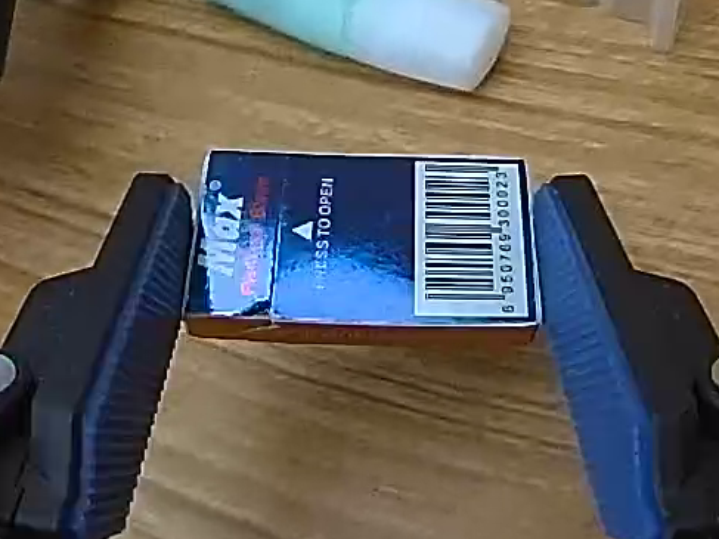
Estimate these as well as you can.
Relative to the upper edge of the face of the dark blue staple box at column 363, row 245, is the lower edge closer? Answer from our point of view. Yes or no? Yes
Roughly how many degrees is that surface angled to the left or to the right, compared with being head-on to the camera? 0 degrees
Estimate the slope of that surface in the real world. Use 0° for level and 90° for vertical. 9 degrees
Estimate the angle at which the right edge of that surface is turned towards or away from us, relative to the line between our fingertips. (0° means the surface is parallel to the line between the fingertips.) 1 degree towards
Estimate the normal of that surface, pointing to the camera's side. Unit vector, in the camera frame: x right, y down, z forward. [0.00, -0.40, -0.92]
